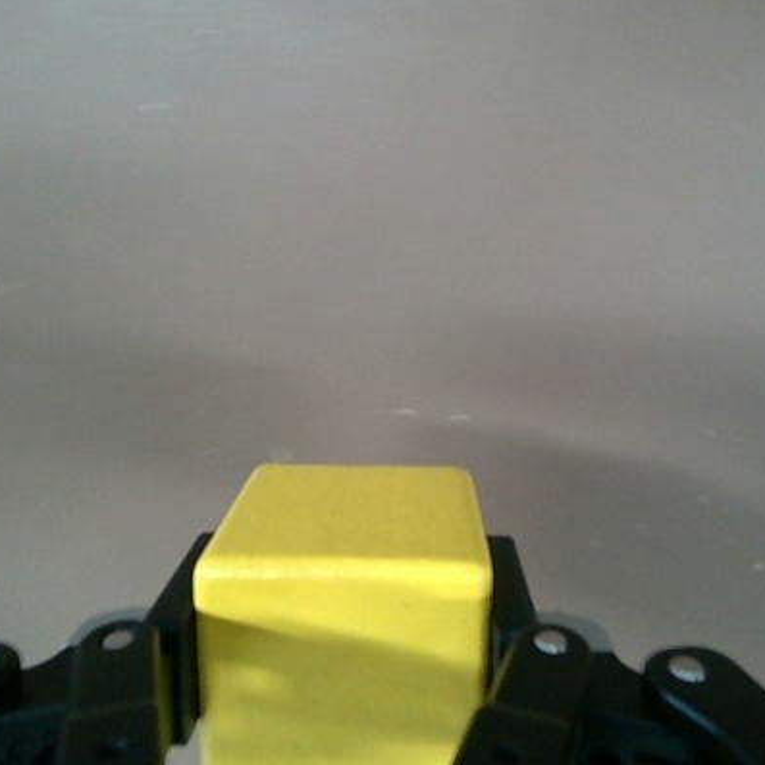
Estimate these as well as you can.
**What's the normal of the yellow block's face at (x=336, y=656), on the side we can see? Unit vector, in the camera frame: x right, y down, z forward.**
(-0.04, 0.21, -0.98)

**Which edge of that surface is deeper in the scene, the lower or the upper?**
Lower.

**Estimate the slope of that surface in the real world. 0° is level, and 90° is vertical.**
7°.

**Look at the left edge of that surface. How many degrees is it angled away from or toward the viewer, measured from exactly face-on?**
Away by 6°.

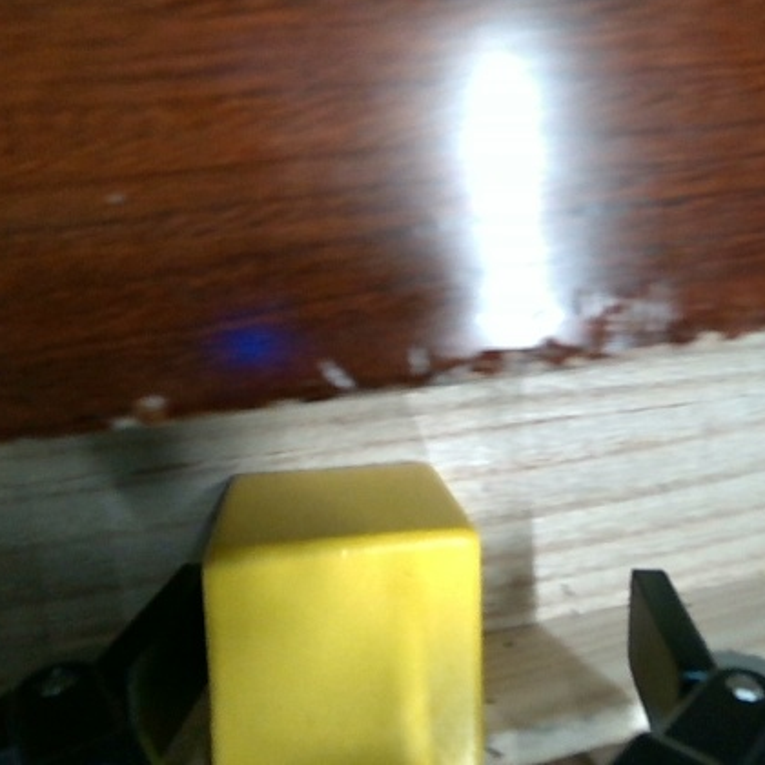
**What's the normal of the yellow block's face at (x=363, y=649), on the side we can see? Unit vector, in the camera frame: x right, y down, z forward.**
(0.11, 0.09, -0.99)

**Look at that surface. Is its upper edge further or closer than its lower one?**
Closer.

